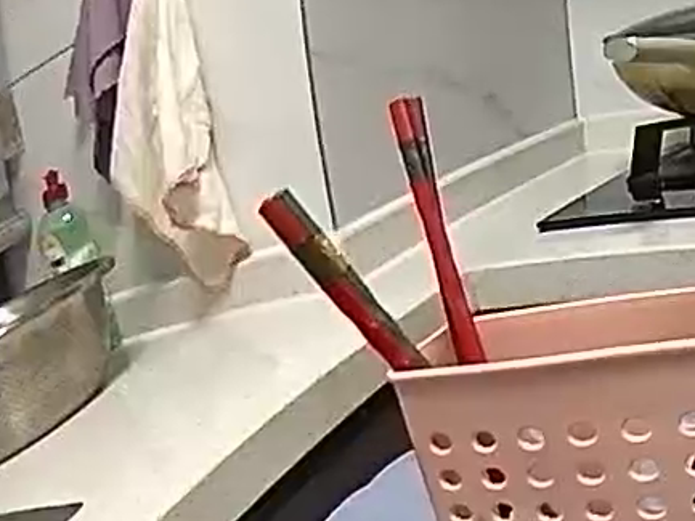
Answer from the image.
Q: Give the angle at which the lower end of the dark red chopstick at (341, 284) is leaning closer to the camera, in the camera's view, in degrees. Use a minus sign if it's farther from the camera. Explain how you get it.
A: Ends: lower (416, 373); upper (269, 195)
Axis, upper to lower (right, down, forward): [0.65, 0.75, 0.08]
Result: -6
